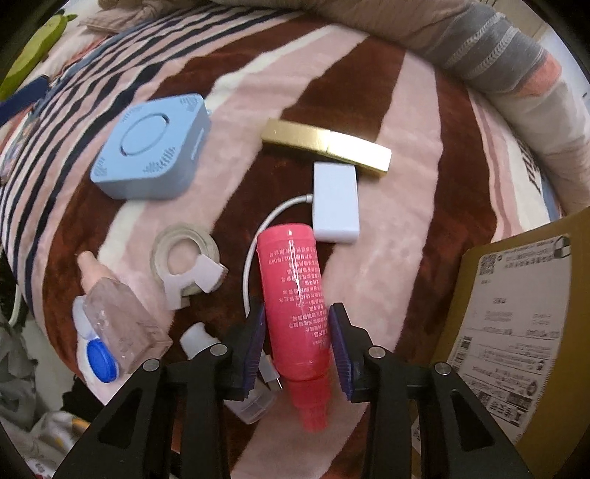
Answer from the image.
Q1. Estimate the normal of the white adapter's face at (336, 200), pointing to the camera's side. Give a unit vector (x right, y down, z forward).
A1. (0.03, -0.32, -0.95)

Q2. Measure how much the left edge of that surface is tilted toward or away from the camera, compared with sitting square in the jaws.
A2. Toward the camera by 1°

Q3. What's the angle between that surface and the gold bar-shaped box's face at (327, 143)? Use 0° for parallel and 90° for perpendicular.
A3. 17°

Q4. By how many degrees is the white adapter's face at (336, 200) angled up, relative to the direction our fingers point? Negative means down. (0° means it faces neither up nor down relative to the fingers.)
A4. 31

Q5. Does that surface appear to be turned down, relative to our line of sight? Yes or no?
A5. No

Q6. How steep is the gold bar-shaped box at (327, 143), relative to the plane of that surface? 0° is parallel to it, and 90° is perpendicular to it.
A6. 3°

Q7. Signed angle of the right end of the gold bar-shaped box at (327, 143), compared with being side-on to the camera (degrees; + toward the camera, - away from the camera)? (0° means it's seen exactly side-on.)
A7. 0

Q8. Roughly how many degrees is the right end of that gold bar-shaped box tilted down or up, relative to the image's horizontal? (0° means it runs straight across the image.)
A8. Down by 17°

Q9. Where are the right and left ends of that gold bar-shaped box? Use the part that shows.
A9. (389, 165) and (263, 126)

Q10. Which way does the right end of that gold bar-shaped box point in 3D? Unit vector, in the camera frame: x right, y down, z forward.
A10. (0.95, 0.30, -0.02)

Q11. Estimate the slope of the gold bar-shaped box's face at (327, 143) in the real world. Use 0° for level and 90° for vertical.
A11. 15°

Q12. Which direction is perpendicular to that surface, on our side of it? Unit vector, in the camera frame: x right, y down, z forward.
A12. (-0.01, -0.03, -1.00)

